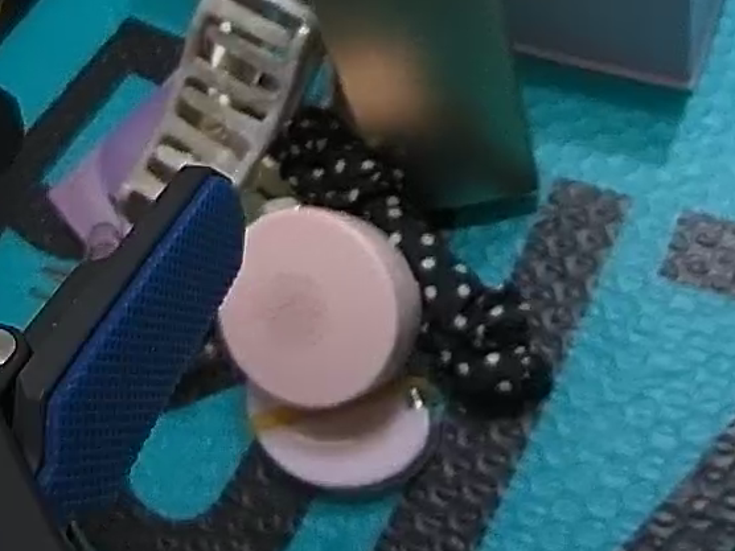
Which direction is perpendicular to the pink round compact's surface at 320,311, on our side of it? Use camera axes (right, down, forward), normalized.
[-0.40, 0.04, -0.91]

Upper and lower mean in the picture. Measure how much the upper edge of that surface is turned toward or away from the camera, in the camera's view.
Toward by 5 degrees

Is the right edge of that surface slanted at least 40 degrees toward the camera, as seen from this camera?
Nope

